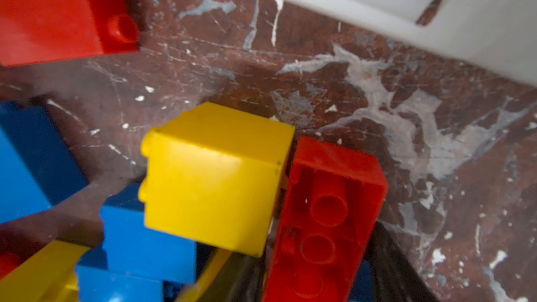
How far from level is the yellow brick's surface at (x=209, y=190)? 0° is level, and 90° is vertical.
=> 1°
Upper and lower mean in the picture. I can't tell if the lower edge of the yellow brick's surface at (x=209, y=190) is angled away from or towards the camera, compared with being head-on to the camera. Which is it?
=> away
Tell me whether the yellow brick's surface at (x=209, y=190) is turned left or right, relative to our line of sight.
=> left
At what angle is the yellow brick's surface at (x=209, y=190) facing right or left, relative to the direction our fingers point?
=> 3° left
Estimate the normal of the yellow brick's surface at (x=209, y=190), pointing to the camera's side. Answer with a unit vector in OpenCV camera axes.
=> (-0.23, 0.42, -0.88)
